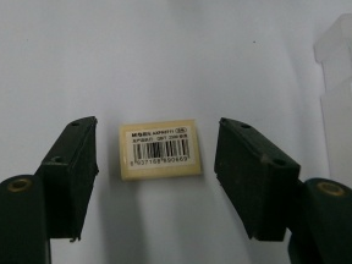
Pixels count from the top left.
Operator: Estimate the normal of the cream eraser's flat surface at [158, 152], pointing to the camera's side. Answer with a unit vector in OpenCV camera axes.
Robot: [0.08, -0.19, -0.98]
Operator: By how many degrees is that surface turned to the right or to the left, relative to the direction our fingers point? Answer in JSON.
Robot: {"direction": "left", "degrees": 6}
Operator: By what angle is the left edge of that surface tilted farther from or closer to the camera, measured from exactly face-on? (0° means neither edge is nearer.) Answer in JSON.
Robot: {"direction": "closer", "degrees": 1}
